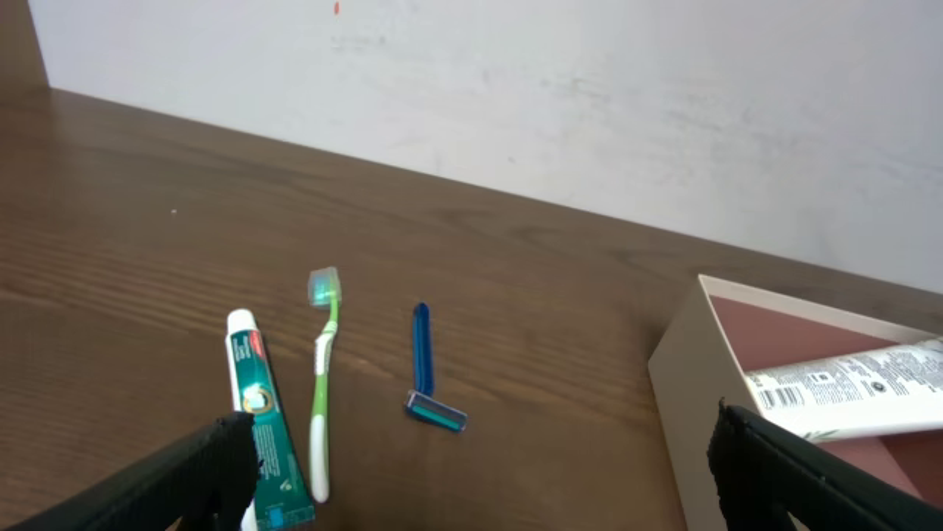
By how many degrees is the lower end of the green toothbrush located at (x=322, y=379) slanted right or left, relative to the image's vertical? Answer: 4 degrees left
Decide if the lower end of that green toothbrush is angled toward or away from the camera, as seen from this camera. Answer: toward the camera
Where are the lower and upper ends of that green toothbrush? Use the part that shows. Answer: (x=314, y=503) and (x=330, y=267)
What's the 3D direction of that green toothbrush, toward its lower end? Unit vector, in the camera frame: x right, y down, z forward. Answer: x=0.19, y=0.57, z=-0.80
